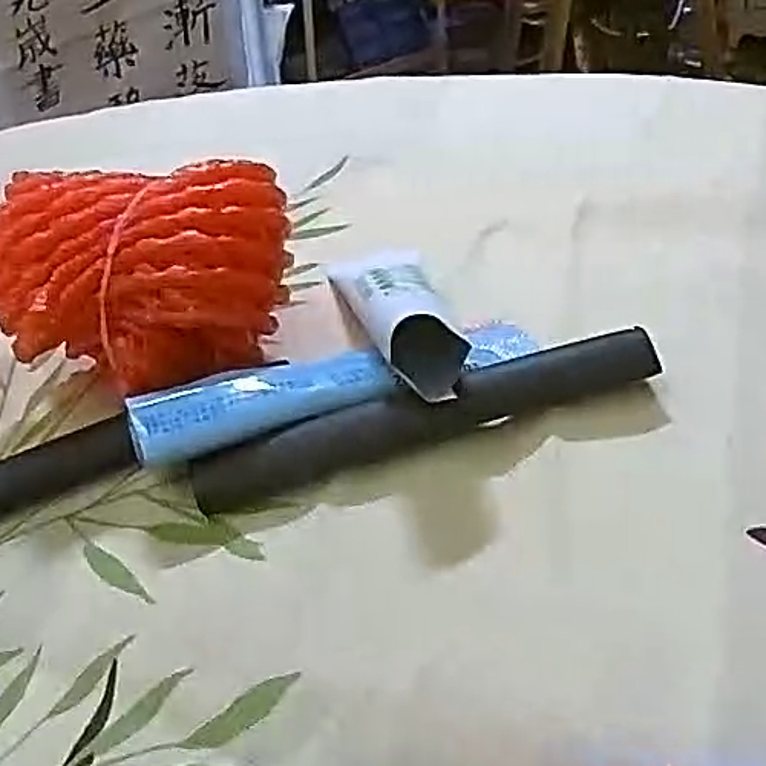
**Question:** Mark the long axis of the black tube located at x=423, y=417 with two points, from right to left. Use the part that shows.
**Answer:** x=656, y=349 and x=194, y=495

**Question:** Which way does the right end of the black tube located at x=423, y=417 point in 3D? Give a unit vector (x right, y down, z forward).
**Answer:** [0.95, -0.29, 0.07]

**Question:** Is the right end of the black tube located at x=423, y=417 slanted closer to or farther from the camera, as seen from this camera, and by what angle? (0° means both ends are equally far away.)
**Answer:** Farther by 6 deg

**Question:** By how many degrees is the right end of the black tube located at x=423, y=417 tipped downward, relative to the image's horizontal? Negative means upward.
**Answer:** -18

